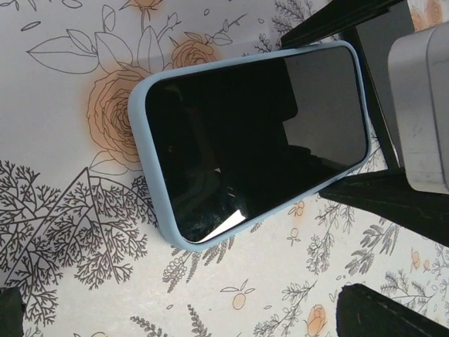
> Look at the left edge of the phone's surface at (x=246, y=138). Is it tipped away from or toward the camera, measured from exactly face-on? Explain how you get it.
Normal (right, down, forward): x=0.63, y=-0.03, z=-0.78
Result: toward the camera
